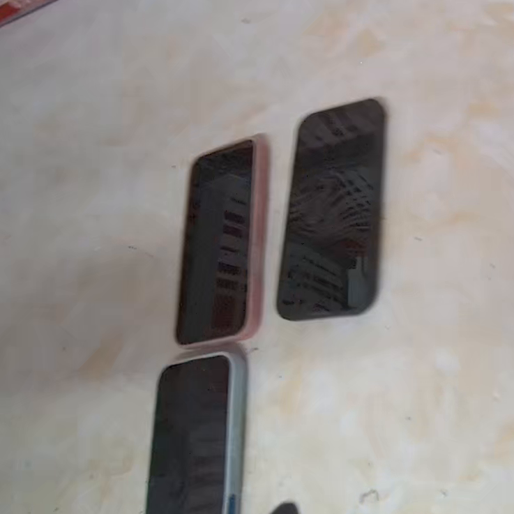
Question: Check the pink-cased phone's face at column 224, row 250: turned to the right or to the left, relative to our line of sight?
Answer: To the left.

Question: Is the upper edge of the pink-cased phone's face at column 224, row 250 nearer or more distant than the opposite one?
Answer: More distant.

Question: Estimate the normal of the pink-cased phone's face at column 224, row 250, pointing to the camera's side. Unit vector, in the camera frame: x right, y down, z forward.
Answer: (-0.70, -0.25, -0.67)

